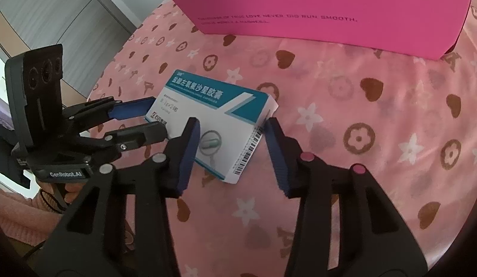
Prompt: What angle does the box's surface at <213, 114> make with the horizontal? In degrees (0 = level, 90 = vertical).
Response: 4 degrees

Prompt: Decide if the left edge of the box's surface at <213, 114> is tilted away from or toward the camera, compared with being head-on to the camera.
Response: Away

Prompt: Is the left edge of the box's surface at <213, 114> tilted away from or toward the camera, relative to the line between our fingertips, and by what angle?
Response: Away by 30 degrees

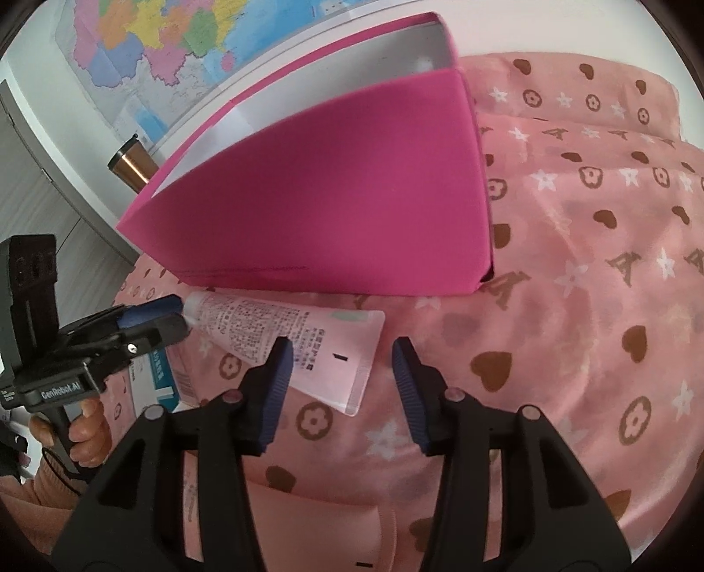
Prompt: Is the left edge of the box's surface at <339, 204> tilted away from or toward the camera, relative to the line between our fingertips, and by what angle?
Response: Away by 16 degrees

